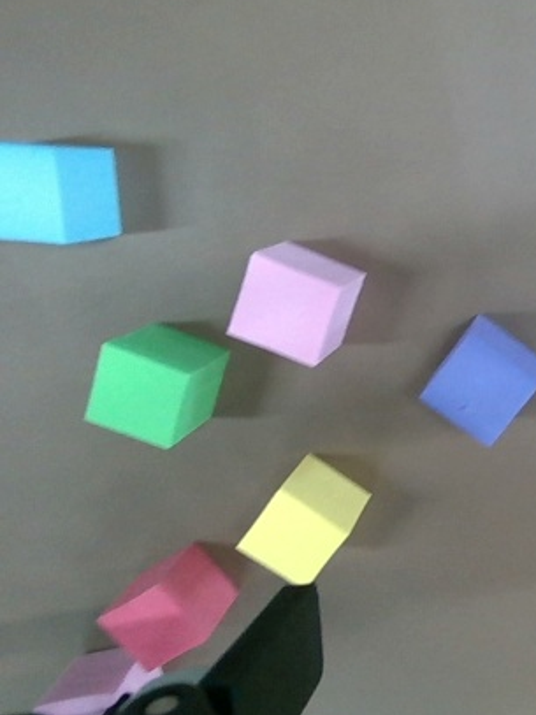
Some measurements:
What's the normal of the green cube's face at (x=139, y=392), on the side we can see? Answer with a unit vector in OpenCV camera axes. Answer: x=-0.34, y=0.30, z=-0.89
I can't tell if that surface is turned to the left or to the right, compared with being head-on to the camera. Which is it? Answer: To the left.
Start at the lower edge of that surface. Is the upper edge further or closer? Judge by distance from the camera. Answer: Closer.
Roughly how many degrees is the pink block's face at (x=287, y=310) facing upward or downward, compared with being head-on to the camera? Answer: 15 degrees downward.
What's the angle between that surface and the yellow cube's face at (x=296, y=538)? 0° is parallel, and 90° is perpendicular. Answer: 1 degree.
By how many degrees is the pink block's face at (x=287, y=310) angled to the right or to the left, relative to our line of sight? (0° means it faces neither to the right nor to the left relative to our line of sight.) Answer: 22 degrees to the left.
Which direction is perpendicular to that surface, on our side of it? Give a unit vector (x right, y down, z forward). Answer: x=-0.37, y=0.30, z=-0.88
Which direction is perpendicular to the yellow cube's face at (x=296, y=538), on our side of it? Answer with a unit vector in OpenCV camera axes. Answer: x=-0.38, y=0.29, z=-0.88
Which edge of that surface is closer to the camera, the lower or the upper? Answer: The upper edge.
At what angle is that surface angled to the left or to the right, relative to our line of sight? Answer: 22 degrees to the left.
